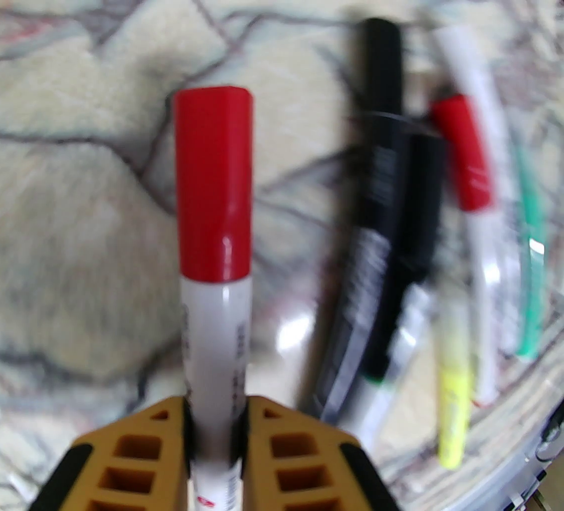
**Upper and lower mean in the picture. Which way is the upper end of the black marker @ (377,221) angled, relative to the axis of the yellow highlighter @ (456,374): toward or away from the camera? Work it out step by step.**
Ends: upper (384,19); lower (324,422)
Axis, lower to upper (right, down, forward): x=0.13, y=-0.96, z=-0.23
Other ends: upper (449,277); lower (447,469)
Other axis, lower to upper: x=-0.36, y=-0.89, z=-0.28
Result: Away from the camera.

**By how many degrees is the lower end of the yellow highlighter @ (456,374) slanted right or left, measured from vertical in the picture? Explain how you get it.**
Ends: lower (447,469); upper (449,277)
Result: Left by 1 deg.

